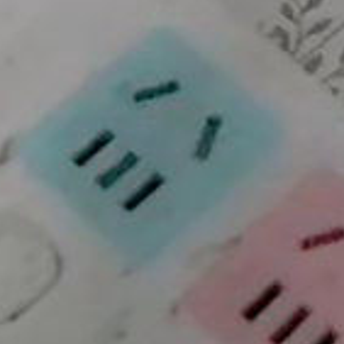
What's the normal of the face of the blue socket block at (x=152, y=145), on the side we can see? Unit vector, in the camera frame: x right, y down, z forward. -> x=-0.15, y=-0.52, z=-0.84
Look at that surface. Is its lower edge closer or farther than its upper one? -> closer
